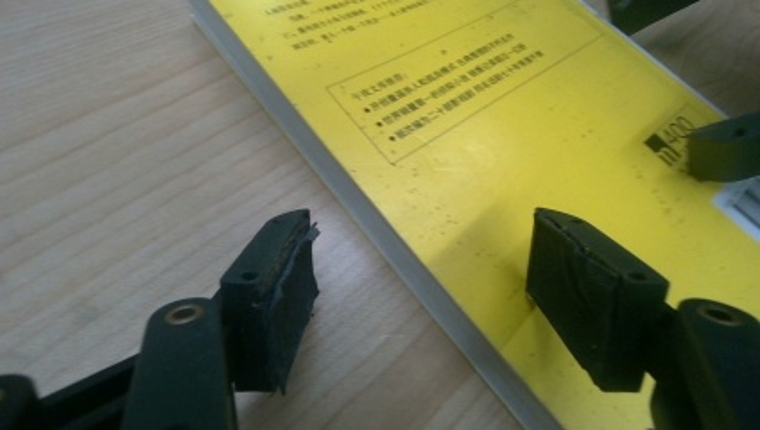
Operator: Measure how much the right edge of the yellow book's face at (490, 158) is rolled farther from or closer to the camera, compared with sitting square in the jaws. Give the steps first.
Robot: Normal (right, down, forward): (0.18, -0.42, -0.89)
Line between the fingertips: (1.00, 0.00, 0.00)
Result: 10 degrees farther from the camera.
